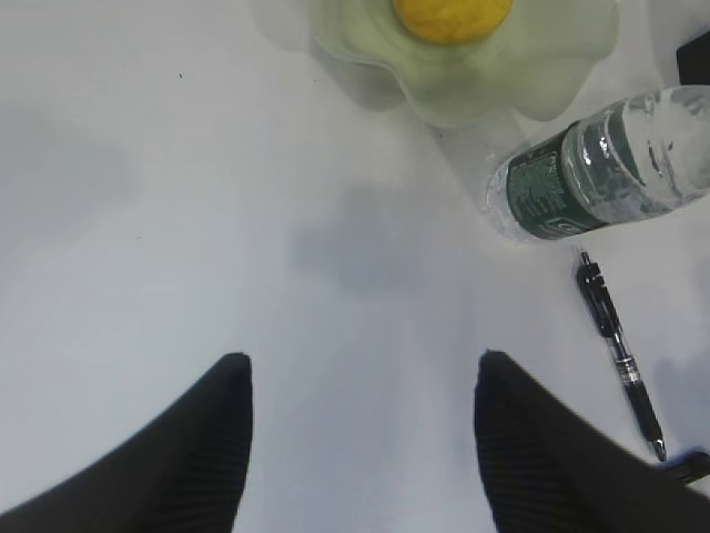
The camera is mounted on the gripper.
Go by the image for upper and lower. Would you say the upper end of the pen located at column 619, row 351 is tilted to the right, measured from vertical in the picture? no
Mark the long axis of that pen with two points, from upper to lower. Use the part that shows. column 581, row 252 and column 662, row 461
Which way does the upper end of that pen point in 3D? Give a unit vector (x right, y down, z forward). x=-0.36, y=-0.93, z=-0.02
